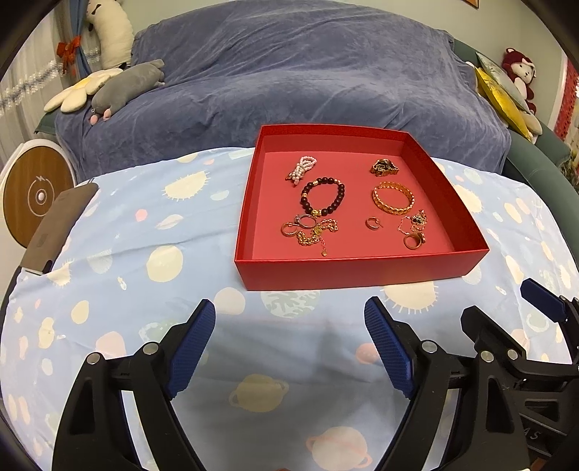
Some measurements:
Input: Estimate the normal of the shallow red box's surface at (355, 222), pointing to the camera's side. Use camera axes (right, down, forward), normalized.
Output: x=-0.03, y=-0.62, z=-0.78
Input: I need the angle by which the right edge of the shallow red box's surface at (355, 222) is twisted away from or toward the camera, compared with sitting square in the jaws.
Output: 2 deg toward
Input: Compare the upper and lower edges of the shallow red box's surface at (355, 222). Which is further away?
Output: upper
